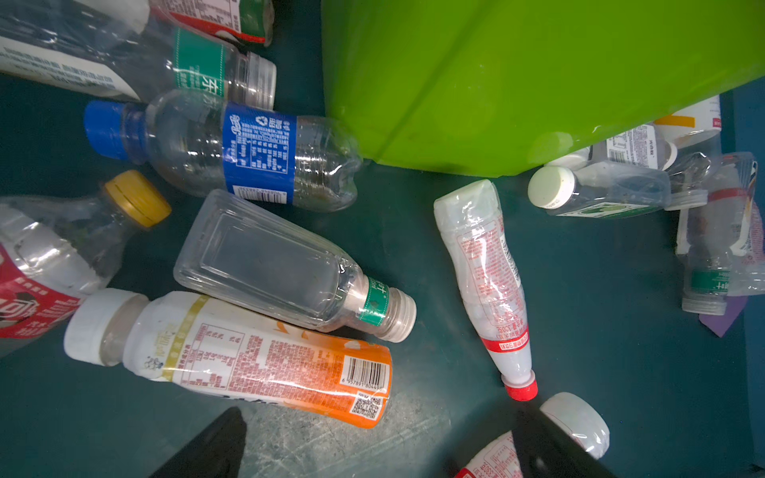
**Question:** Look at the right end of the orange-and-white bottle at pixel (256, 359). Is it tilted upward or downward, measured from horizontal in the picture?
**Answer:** Downward.

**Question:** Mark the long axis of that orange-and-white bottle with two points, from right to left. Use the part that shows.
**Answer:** (390, 392) and (73, 315)

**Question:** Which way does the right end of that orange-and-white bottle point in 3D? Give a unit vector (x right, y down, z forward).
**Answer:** (0.89, 0.35, 0.27)

